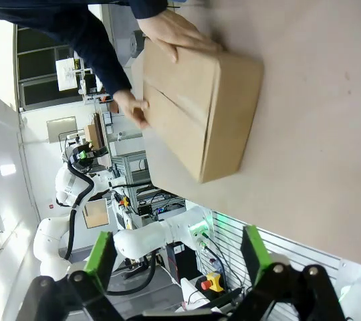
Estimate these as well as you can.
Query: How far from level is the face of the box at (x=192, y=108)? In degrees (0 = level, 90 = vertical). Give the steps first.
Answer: Normal (right, down, forward): x=-0.89, y=0.21, z=-0.41
Up: x=-0.89, y=0.20, z=-0.41
Result: 1 degree
